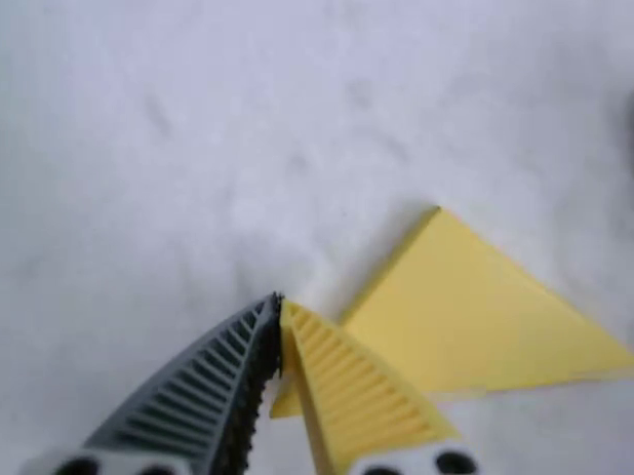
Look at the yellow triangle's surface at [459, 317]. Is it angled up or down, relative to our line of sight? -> down
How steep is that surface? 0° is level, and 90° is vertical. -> 6°
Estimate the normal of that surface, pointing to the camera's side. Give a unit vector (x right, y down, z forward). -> [-0.05, 0.08, -1.00]
